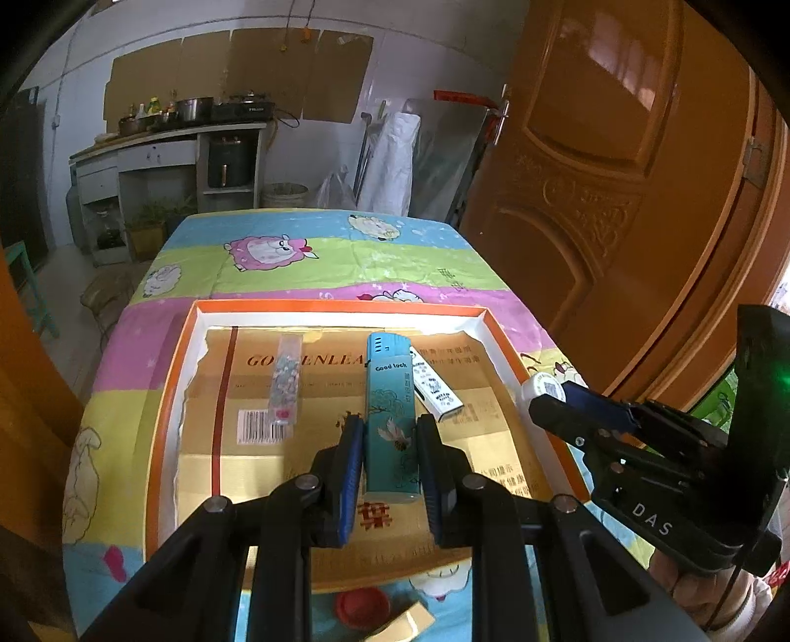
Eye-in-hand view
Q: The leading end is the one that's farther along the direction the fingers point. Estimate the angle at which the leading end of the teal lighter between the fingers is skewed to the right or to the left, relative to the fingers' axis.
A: 1° to the left
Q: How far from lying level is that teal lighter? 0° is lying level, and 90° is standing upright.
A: 9°
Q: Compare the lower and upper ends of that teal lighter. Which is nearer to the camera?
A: the lower end
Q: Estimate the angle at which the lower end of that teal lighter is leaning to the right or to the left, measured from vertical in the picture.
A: 1° to the right
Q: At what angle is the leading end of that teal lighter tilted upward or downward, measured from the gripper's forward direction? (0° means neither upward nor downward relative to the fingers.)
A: 37° upward
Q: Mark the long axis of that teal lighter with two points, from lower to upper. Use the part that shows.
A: 391,502 and 389,332
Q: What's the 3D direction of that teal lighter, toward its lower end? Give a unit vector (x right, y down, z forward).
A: [0.02, 0.73, -0.68]
